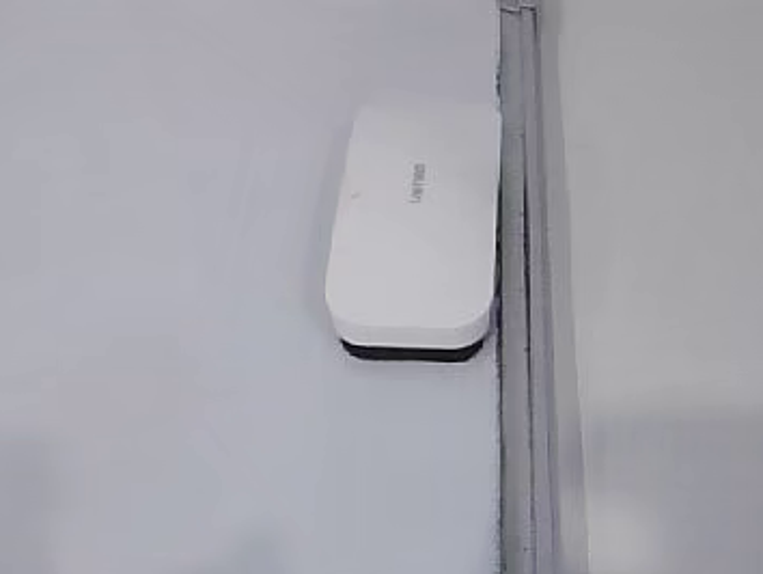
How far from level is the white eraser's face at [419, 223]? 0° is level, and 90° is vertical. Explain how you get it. Normal (right, down, forward): [-0.05, -0.70, -0.71]
Up: [-0.04, -0.73, -0.69]
Result: 2°
